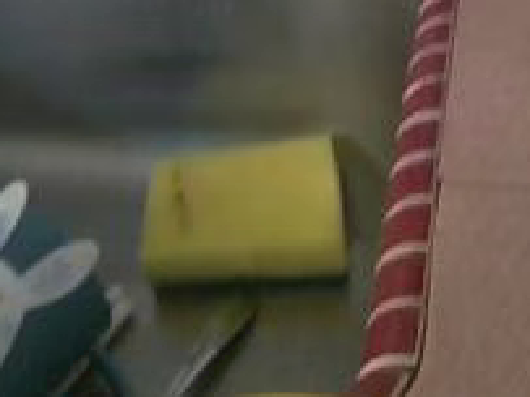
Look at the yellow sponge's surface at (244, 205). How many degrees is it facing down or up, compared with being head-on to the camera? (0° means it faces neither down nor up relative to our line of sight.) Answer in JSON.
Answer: {"direction": "up", "degrees": 37}
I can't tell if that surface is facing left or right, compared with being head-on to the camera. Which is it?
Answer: left
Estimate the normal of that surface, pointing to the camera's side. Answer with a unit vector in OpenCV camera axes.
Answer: x=-0.21, y=-0.59, z=-0.78
